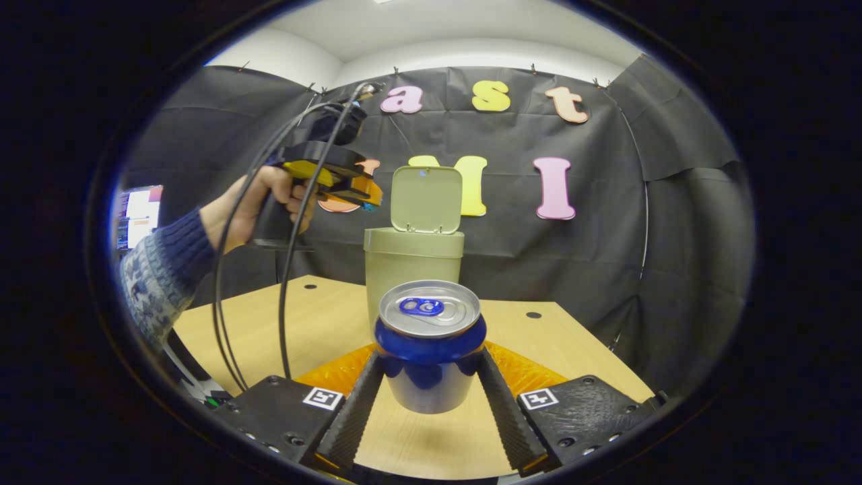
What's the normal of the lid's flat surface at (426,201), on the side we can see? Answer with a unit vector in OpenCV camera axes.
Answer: (-0.11, 0.20, -0.97)
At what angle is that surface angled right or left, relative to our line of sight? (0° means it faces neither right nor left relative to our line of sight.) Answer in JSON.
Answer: {"direction": "left", "degrees": 8}
